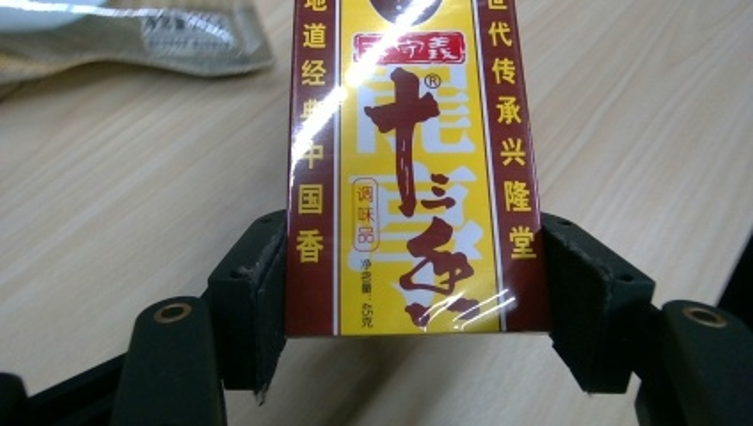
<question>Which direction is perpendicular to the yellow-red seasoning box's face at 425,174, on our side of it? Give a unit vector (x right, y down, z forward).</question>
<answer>x=0.00, y=-0.19, z=-0.98</answer>
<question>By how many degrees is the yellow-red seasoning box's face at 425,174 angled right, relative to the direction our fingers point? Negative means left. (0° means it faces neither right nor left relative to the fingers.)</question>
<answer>0</answer>
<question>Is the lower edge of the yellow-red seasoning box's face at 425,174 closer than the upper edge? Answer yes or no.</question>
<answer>Yes.</answer>
